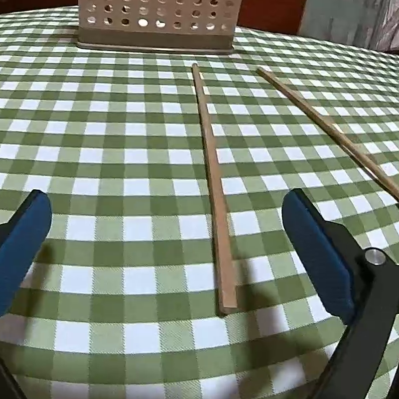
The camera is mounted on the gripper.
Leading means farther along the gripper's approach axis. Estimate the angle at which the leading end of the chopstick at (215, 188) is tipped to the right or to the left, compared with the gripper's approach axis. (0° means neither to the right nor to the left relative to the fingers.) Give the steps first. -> Ends: upper (196, 63); lower (229, 313)
Axis, lower to upper (right, down, forward): [-0.06, -0.76, 0.65]
Fingers: [-0.11, -0.53, 0.84]
Result: to the right by 1°
